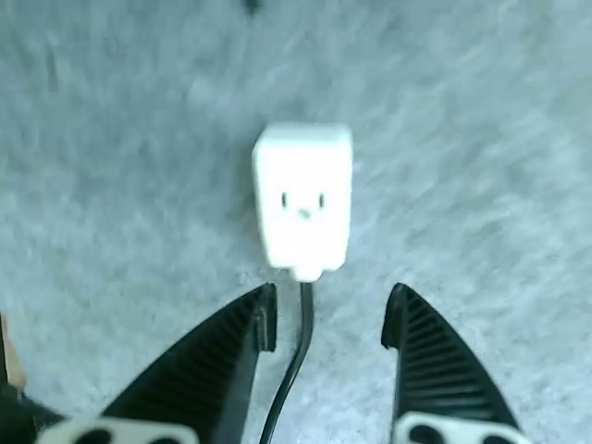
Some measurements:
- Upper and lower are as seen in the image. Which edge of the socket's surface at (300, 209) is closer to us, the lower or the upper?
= The upper edge
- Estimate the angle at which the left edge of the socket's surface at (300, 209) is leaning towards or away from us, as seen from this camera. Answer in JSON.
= {"direction": "away", "degrees": 4}
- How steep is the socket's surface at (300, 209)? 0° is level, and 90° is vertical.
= 2°
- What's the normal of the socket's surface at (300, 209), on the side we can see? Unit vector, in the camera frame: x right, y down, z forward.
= x=-0.07, y=0.54, z=-0.84
